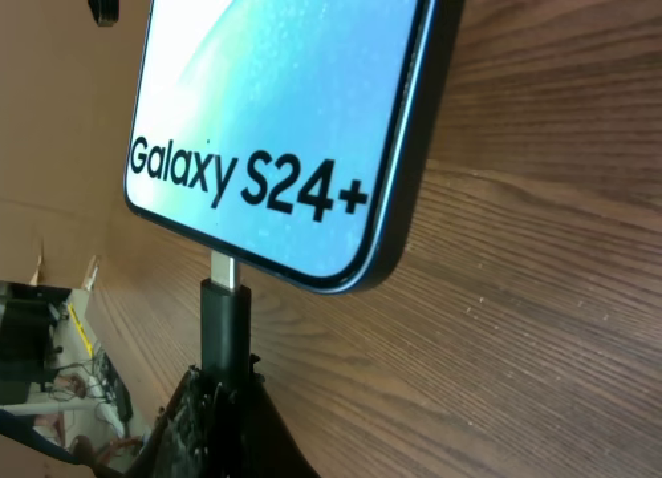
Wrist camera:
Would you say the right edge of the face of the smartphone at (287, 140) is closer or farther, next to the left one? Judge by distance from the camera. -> closer
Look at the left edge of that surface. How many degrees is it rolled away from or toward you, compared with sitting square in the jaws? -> away from me by 48 deg
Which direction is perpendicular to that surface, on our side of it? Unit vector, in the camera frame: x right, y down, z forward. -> [-0.59, -0.06, -0.81]
